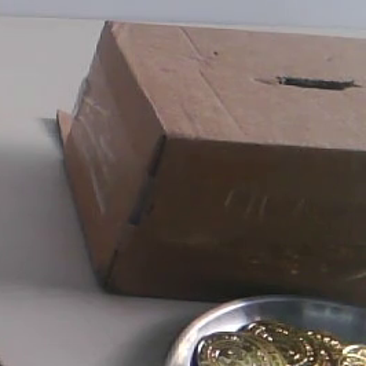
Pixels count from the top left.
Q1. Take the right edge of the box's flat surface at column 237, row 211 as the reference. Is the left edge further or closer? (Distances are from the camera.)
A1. Closer.

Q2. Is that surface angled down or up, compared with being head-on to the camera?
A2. Down.

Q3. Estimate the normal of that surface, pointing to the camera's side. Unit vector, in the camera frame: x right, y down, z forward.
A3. (0.29, 0.60, -0.75)

